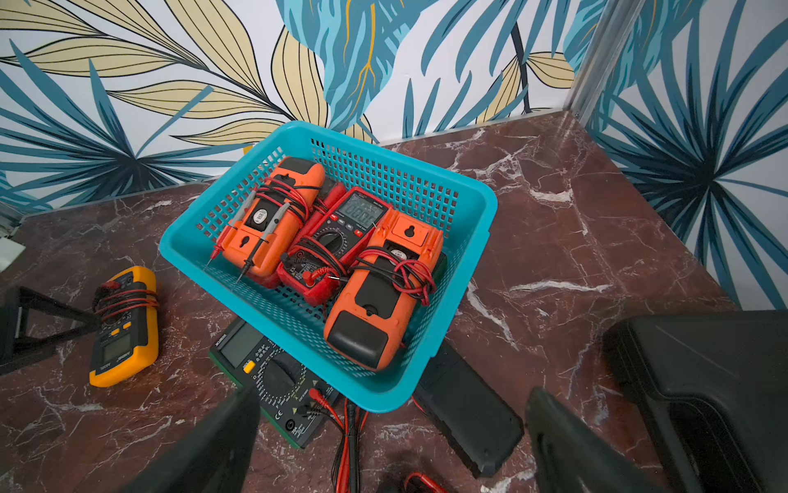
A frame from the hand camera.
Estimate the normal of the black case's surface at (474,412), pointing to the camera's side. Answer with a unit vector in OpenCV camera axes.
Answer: [0.05, -0.77, -0.63]
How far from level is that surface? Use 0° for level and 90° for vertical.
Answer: 19°.
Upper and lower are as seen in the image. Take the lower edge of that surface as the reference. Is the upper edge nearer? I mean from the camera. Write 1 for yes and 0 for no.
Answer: 0
